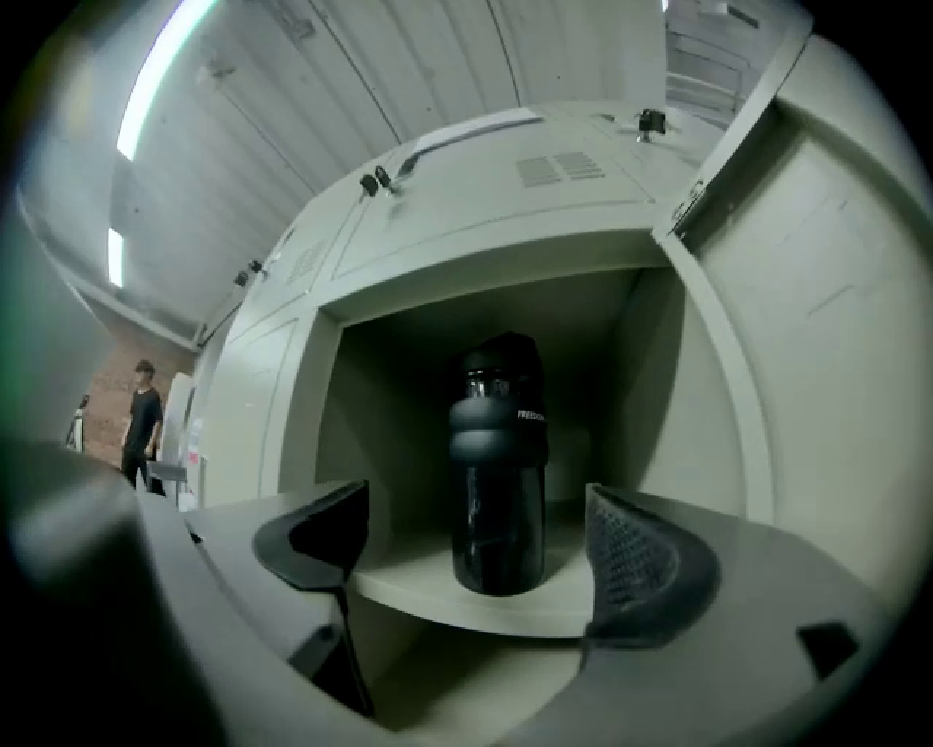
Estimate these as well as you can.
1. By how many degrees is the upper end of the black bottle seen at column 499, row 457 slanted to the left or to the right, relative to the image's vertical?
0°
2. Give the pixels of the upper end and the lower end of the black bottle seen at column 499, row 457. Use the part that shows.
column 496, row 333 and column 497, row 596
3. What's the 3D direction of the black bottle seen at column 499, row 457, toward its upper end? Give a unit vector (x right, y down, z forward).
[0.01, -0.95, 0.32]
